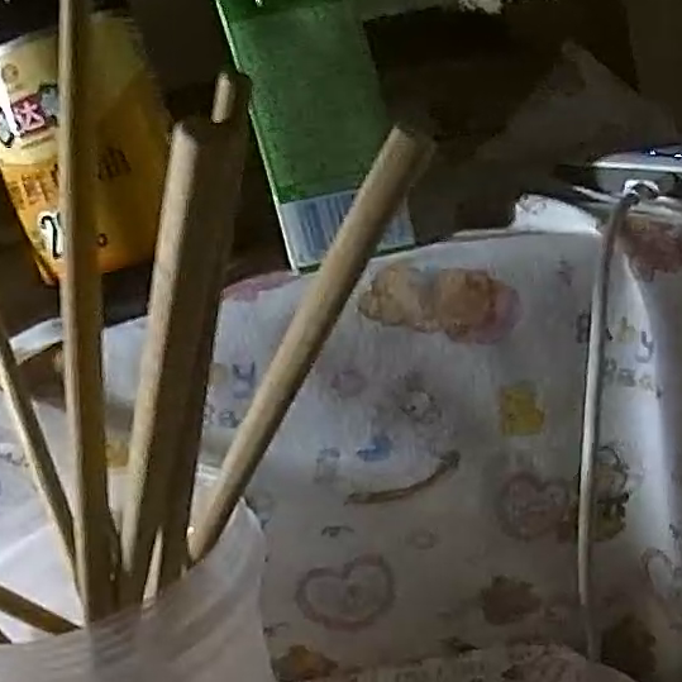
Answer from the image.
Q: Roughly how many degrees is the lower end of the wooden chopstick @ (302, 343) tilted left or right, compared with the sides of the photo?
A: Left by 28°.
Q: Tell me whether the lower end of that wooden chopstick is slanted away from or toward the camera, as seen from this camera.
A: Away from the camera.
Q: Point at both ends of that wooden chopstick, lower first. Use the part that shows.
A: (190, 558) and (413, 132)
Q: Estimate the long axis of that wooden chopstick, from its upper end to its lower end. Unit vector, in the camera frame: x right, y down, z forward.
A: x=-0.42, y=0.75, z=0.51
